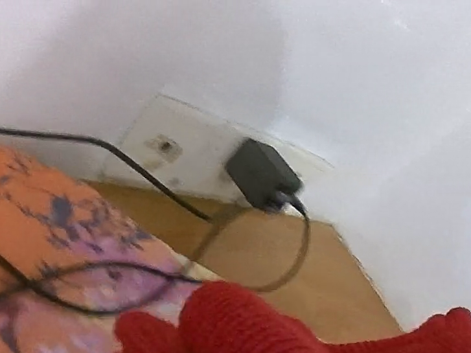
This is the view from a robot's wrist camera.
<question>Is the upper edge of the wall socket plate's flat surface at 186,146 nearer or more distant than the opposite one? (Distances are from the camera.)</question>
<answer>Nearer.</answer>
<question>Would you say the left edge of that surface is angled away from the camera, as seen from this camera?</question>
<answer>No.</answer>
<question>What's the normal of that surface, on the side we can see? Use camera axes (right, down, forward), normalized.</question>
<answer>x=0.48, y=0.62, z=-0.62</answer>
